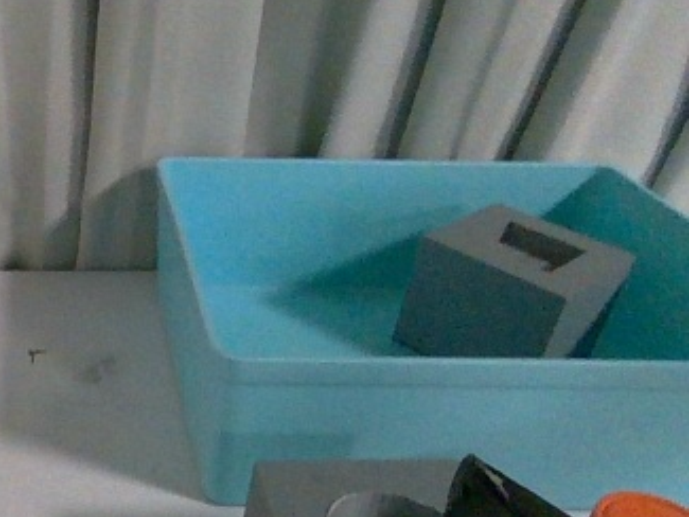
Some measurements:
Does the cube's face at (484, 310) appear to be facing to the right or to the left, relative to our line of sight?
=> To the left.
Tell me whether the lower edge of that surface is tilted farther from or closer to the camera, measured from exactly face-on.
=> Farther from the camera.
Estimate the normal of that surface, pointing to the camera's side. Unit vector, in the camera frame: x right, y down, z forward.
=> (-0.62, 0.24, -0.75)
